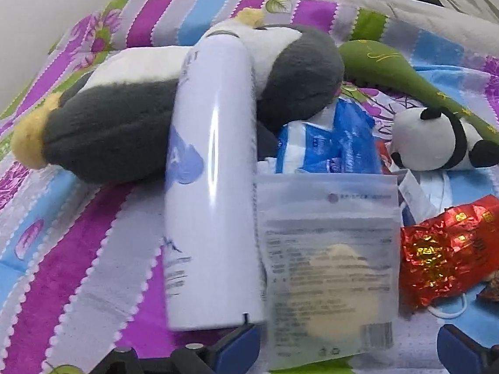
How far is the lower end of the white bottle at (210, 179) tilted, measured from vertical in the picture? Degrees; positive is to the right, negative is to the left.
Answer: -1
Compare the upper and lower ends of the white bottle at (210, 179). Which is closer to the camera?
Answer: The lower end.
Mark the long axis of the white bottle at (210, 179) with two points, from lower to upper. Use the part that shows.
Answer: (218, 328) and (221, 32)
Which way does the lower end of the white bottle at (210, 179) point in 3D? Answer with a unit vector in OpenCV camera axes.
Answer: [0.06, 0.90, -0.43]
